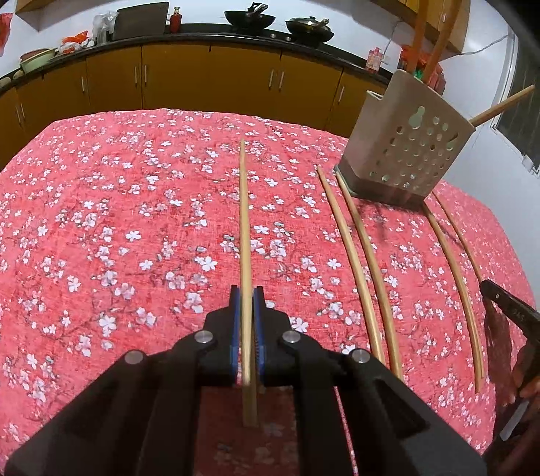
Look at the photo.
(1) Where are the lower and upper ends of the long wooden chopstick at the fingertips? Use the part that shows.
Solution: (250, 426) and (242, 138)
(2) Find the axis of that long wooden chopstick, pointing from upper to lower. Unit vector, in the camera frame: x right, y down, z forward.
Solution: [0.10, 0.71, -0.70]
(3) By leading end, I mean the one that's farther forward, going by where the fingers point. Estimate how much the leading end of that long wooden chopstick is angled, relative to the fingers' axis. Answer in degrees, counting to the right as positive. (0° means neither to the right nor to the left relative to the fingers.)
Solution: -1
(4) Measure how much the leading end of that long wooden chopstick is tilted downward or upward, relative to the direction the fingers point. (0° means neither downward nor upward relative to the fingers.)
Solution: 30 deg upward.
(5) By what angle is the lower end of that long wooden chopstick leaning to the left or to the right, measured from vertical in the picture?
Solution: 2 deg to the right.
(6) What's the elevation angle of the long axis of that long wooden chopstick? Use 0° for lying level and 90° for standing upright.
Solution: 6 deg.
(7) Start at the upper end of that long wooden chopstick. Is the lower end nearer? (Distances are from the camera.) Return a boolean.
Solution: True
